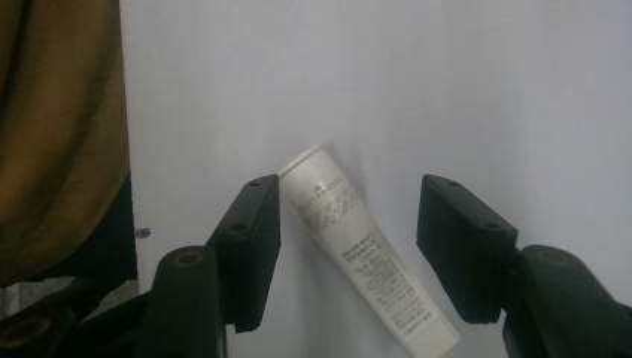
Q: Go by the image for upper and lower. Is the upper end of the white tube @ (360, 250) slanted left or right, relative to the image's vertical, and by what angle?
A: left by 35°
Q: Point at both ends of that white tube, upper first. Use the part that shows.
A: (296, 159) and (437, 357)
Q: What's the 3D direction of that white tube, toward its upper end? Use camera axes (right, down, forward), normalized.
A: x=-0.58, y=-0.81, z=-0.06
